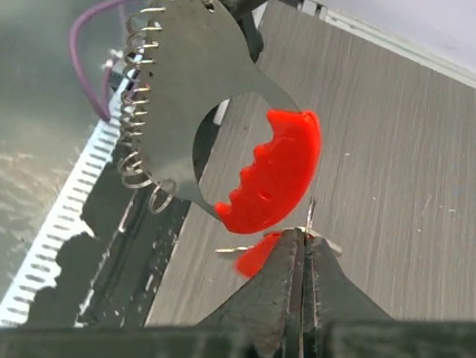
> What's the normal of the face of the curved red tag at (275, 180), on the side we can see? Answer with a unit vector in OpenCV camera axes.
[-0.38, 0.49, -0.78]
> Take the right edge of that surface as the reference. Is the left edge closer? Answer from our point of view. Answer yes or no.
no
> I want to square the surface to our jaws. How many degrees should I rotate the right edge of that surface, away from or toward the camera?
turn it 15° away from the camera
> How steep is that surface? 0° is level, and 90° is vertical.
67°
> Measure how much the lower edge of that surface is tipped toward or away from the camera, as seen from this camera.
31° away from the camera
